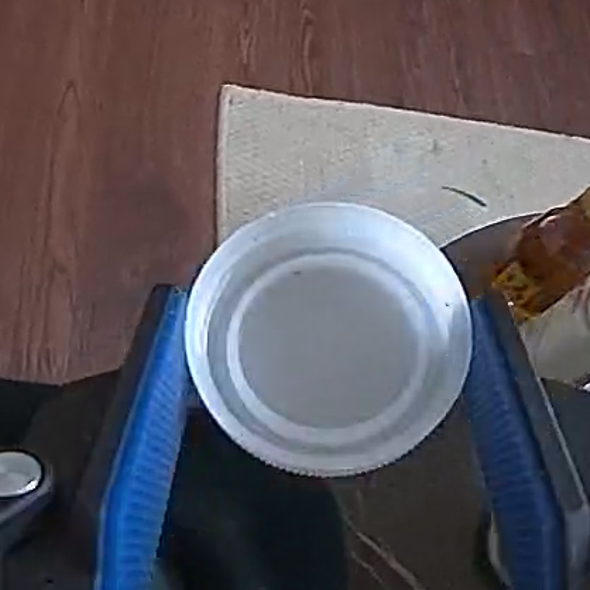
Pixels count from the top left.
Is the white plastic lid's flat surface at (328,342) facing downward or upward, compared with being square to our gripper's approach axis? upward
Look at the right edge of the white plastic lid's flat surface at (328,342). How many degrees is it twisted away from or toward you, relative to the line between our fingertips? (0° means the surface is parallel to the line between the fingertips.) 0°
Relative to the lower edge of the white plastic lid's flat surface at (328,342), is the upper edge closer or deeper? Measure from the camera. deeper
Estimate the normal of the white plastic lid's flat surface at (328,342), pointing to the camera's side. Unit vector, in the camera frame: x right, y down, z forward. [-0.02, -0.23, -0.97]
